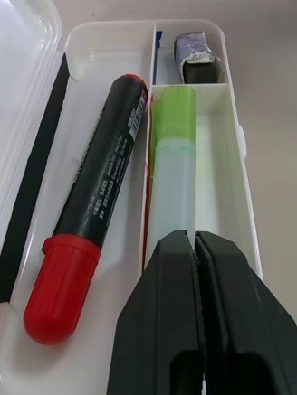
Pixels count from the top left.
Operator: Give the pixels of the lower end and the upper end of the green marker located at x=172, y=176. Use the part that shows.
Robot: x=165, y=262 and x=179, y=86
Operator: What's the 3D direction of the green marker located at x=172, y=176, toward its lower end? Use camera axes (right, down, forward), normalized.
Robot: x=-0.10, y=0.80, z=-0.60
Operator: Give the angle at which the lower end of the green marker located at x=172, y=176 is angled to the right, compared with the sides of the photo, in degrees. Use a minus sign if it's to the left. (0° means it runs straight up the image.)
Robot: -4
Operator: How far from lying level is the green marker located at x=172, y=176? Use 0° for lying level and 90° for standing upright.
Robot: 0 degrees
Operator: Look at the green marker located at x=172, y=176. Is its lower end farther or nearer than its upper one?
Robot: nearer
